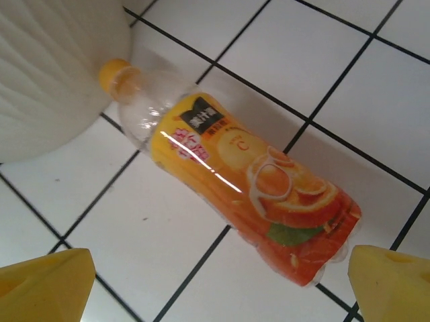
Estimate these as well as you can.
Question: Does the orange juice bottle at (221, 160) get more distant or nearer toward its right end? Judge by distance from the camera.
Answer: Nearer

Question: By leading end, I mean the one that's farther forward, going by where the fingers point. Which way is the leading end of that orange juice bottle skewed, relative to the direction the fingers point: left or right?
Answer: Left

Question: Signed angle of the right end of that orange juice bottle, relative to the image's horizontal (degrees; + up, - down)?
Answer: -38

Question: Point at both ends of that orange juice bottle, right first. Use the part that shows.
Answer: (340, 254) and (102, 67)

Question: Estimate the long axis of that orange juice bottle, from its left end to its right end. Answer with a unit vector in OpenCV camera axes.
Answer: [0.74, 0.59, -0.34]

